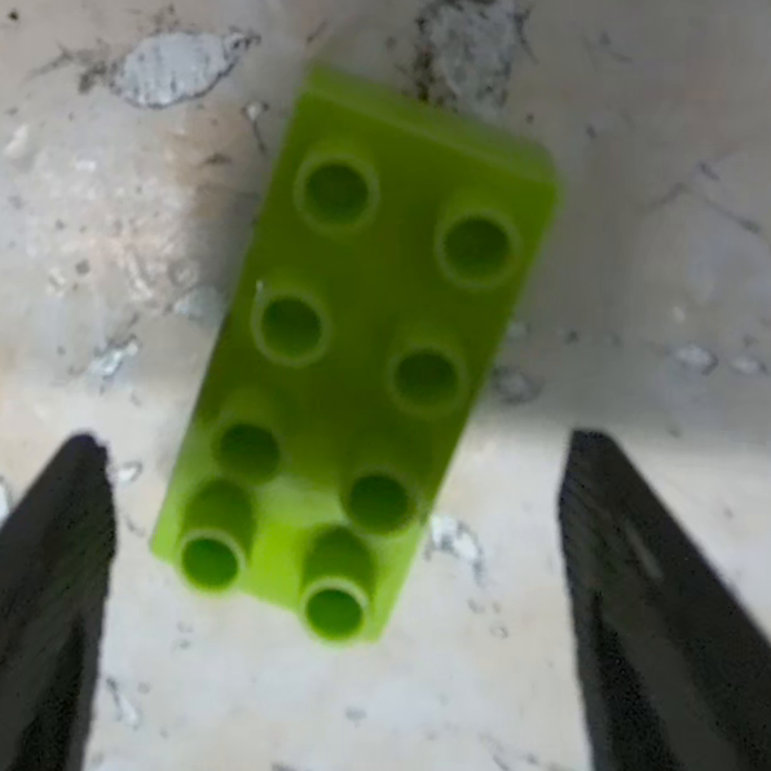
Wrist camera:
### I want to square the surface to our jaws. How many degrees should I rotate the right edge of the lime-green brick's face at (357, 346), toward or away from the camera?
Turn it 5° away from the camera

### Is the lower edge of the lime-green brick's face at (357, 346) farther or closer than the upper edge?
Farther

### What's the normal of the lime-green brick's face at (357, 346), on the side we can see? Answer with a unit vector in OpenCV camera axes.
x=-0.03, y=0.57, z=-0.82

